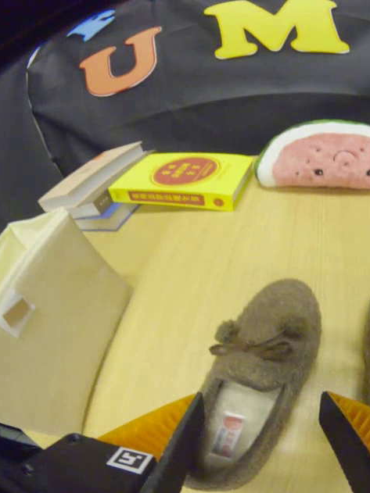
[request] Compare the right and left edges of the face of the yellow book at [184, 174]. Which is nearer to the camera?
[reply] the right edge
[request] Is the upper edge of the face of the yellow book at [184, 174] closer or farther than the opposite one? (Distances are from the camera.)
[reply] farther
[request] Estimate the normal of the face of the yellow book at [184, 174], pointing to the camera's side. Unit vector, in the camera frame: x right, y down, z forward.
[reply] [-0.19, -0.66, -0.73]
